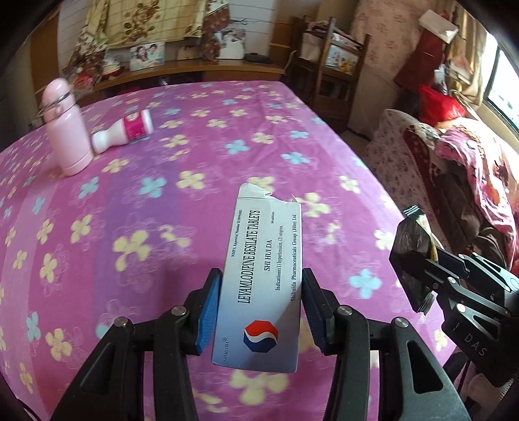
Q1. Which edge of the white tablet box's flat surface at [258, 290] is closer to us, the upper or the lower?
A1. lower

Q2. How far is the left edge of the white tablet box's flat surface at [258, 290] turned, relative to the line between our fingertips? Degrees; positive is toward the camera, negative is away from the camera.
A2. -1

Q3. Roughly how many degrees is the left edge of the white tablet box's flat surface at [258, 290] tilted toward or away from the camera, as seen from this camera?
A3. 0°

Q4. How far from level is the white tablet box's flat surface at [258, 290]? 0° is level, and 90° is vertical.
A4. 10°

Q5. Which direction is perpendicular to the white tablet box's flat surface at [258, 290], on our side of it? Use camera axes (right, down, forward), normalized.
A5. (0.01, -0.56, -0.83)

